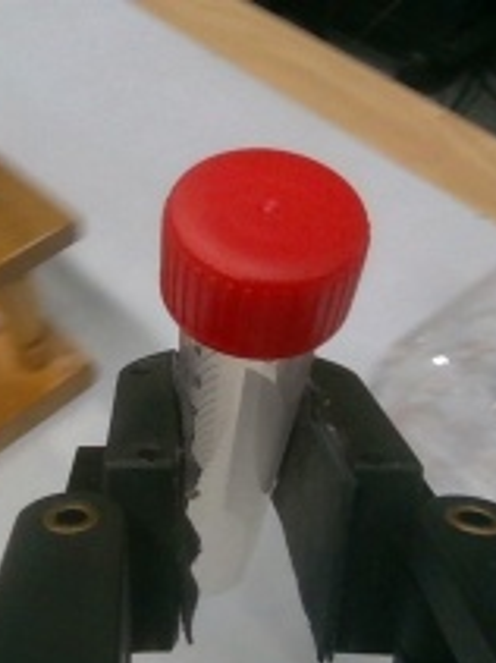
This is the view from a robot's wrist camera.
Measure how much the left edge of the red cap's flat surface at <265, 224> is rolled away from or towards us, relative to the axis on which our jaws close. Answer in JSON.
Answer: {"direction": "towards", "degrees": 3}
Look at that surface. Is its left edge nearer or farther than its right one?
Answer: Nearer.
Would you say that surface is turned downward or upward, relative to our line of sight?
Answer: Up.
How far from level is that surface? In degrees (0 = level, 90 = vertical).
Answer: 5 deg.
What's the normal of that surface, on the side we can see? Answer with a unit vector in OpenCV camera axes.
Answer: [0.15, -0.58, -0.80]
